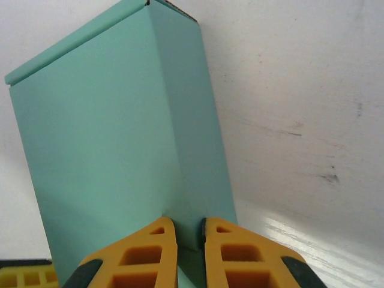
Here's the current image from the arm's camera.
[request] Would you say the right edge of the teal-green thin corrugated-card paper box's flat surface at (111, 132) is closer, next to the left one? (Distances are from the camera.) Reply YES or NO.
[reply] YES
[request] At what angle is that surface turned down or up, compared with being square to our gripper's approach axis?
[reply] 15° up
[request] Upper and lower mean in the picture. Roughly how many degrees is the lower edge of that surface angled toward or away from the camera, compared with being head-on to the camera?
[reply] 12° away from the camera
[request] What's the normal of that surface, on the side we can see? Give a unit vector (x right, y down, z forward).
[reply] x=-0.47, y=0.18, z=-0.86
